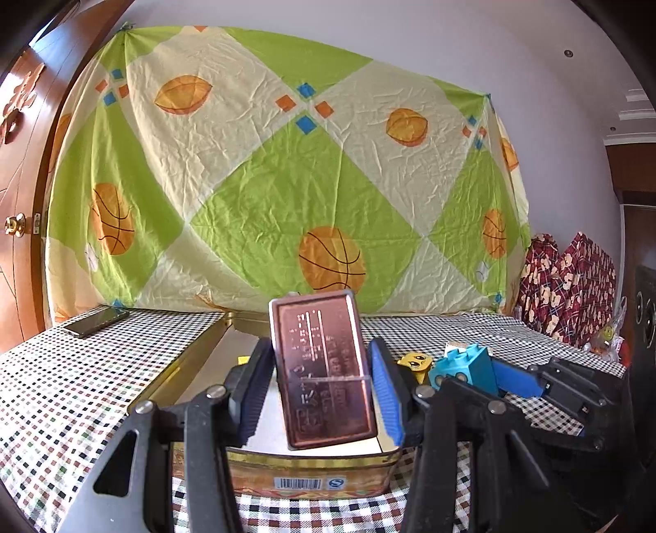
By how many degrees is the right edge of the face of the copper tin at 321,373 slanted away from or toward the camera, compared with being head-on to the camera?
0°

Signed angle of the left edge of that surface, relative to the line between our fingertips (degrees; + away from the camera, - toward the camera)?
1

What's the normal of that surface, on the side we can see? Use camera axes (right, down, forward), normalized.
x=0.02, y=-0.42, z=-0.91

